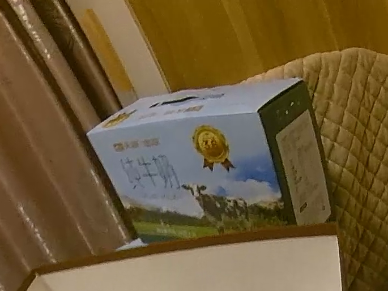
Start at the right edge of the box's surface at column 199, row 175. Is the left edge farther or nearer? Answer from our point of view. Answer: farther
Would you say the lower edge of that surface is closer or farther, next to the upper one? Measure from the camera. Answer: farther
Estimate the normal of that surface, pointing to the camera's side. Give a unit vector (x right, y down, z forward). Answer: x=-0.56, y=0.43, z=-0.71
